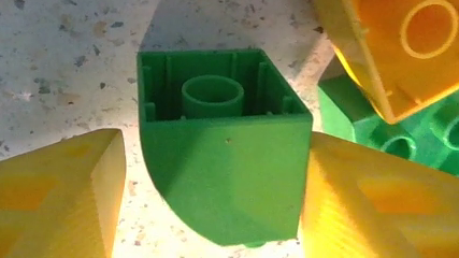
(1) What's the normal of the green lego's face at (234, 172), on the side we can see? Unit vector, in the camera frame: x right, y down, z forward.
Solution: x=0.11, y=0.59, z=-0.80
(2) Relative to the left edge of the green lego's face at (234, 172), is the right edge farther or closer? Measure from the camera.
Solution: Farther.
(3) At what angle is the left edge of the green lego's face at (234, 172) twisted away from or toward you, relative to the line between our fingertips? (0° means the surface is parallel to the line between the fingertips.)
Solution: Toward me by 4 degrees.
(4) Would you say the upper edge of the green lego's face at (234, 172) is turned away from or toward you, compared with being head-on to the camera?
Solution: Toward me.
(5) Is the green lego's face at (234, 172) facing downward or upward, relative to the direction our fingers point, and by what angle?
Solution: Upward by 8 degrees.
